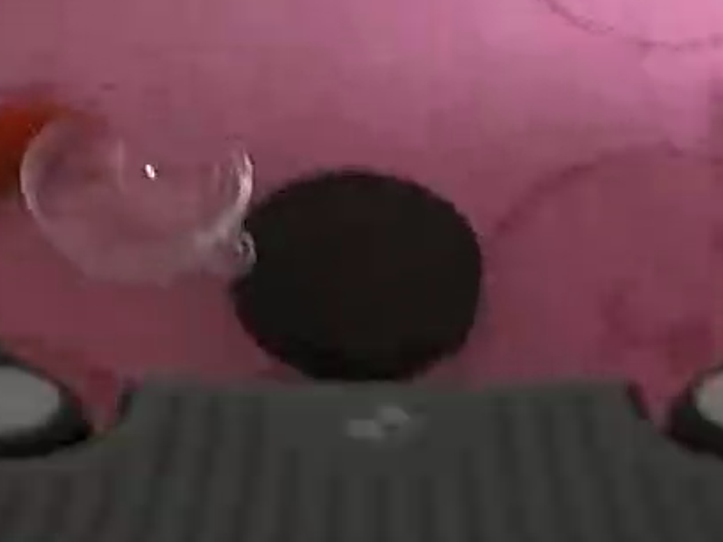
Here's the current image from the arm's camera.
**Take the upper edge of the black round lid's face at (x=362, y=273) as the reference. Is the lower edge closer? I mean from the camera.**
Yes

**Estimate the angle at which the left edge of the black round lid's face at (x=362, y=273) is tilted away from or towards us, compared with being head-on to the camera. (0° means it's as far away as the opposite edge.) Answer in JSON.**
{"direction": "towards", "degrees": 4}

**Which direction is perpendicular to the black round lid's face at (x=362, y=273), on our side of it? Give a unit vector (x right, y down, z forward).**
[0.05, -0.63, -0.77]

